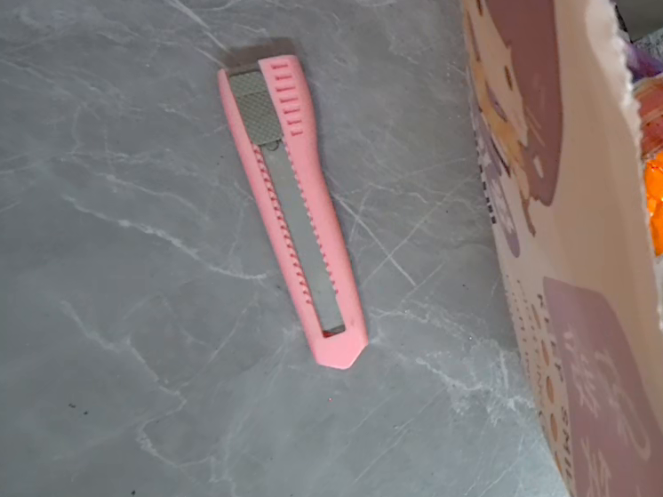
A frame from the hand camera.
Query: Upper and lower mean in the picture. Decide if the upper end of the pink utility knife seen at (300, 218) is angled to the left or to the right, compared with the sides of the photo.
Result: To the left.
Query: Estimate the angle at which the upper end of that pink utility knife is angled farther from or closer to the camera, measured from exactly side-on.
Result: 0 deg.
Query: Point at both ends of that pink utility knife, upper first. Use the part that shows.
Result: (252, 59) and (345, 368)
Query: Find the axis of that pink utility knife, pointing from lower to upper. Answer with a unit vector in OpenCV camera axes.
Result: (-0.28, -0.96, -0.04)
